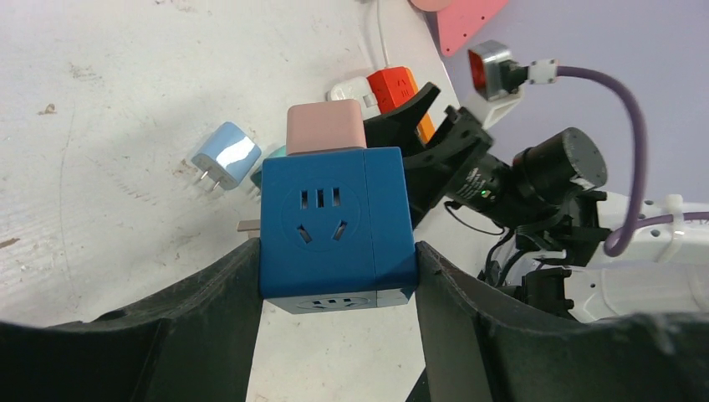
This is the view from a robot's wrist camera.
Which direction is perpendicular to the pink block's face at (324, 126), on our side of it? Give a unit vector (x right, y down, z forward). [-0.08, -0.47, -0.88]
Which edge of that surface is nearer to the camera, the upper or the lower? the lower edge
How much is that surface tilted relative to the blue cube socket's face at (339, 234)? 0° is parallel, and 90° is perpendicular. 5°
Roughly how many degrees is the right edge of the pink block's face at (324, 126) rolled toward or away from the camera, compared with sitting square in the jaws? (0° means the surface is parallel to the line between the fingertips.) toward the camera by 5°
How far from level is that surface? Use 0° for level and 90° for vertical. 51°
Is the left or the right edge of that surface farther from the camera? the left edge
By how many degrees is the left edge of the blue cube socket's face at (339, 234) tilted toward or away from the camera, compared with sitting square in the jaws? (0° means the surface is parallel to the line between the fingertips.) away from the camera by 3°
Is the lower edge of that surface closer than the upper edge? yep
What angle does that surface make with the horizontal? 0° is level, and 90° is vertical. 49°
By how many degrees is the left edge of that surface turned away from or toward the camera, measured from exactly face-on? away from the camera by 6°
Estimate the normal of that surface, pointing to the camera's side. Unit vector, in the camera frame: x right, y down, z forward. [-0.05, -0.40, -0.91]
